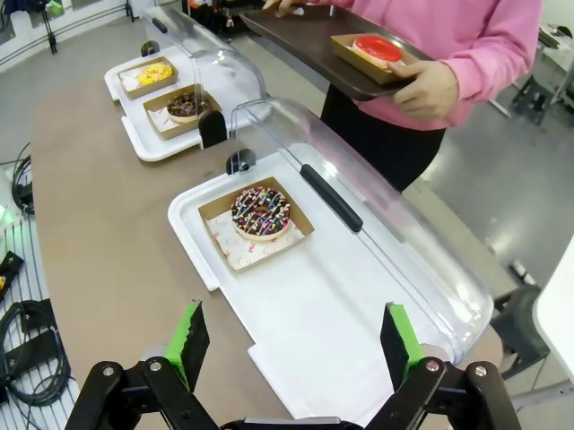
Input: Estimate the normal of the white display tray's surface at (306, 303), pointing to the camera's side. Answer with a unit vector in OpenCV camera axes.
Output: x=0.09, y=-0.58, z=-0.81
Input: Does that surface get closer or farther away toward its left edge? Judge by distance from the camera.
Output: closer
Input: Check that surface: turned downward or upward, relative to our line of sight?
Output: upward
